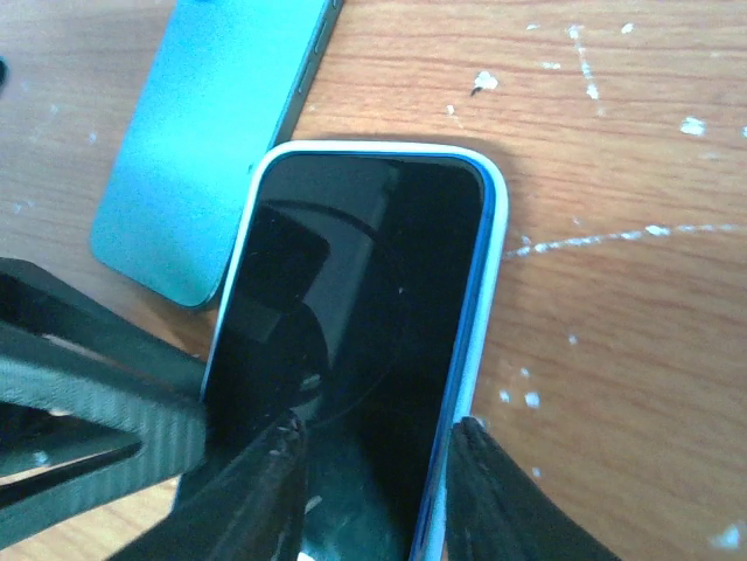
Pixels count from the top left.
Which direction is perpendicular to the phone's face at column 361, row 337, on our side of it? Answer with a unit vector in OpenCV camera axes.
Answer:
[-0.41, -0.15, -0.90]
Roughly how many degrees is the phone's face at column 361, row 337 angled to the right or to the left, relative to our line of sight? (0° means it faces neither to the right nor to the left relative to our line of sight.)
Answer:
25 degrees to the left
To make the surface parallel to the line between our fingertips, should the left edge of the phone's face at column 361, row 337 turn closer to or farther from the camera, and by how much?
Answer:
turn it 23 degrees closer to the camera
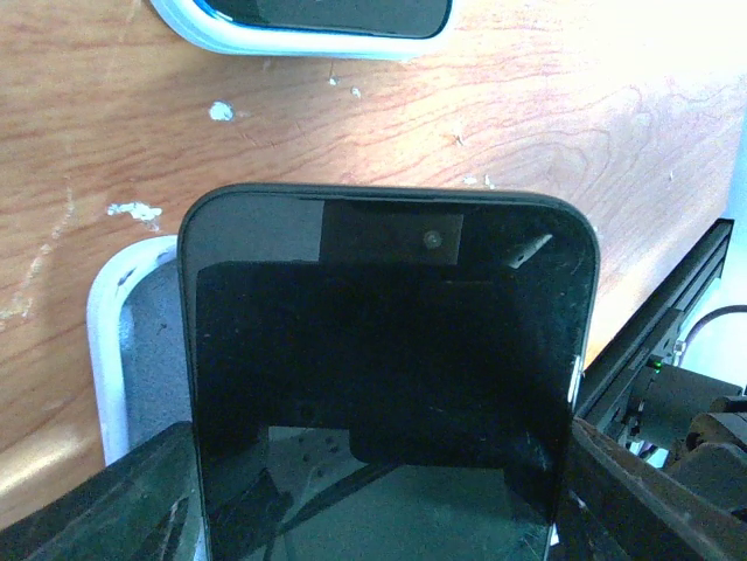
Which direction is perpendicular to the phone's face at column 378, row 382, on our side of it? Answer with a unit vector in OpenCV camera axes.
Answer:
[0.00, 0.20, -0.98]
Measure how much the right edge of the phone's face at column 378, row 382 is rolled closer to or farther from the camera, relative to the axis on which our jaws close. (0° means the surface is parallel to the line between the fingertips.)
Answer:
1 degree farther from the camera
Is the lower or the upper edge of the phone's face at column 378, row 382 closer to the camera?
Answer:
the upper edge
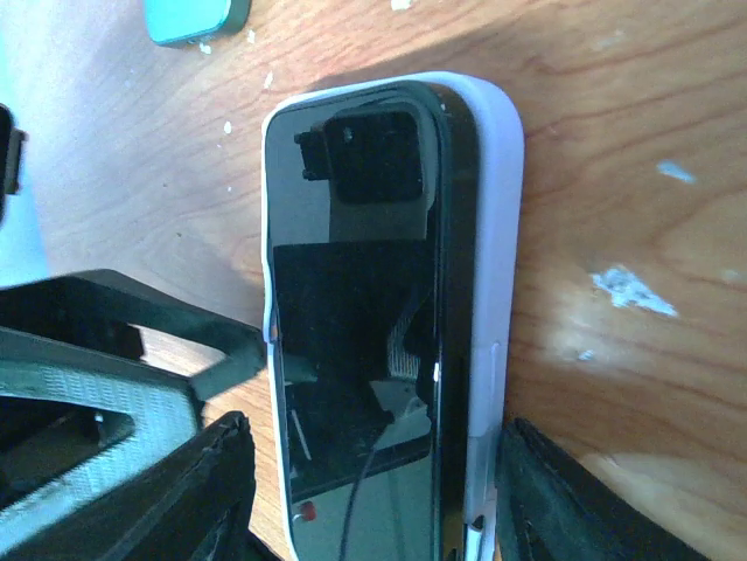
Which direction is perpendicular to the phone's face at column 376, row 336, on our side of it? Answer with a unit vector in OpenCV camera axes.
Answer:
[-0.73, 0.16, -0.67]
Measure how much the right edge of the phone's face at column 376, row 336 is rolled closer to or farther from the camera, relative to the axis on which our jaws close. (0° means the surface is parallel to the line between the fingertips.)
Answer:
46 degrees closer to the camera
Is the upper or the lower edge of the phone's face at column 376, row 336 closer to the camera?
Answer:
the upper edge
